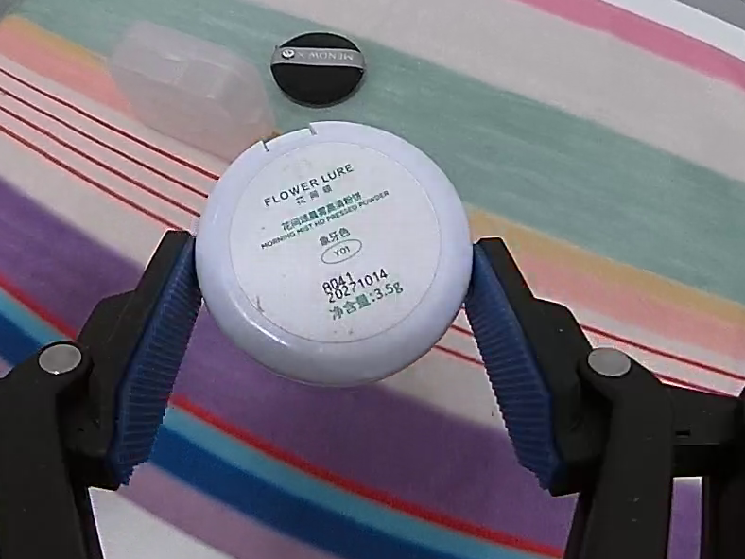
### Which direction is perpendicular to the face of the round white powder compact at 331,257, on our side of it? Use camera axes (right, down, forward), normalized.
[0.06, -0.25, -0.97]

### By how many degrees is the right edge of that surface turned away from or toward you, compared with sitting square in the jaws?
1° toward

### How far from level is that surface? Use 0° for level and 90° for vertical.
3°

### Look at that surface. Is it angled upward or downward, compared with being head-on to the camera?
Up

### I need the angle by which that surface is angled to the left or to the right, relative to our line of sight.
0°

